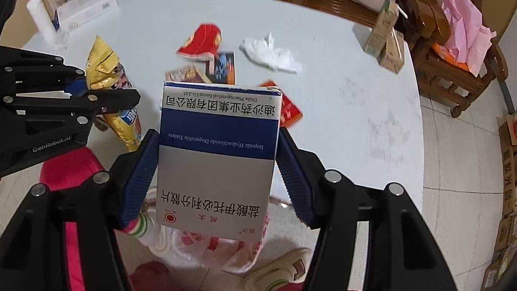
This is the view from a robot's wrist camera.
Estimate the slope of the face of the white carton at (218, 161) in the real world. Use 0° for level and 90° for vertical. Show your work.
Normal (right, down, forward): [0.00, 0.18, -0.98]
Up: [0.11, -0.38, -0.92]
Result: 34 degrees.

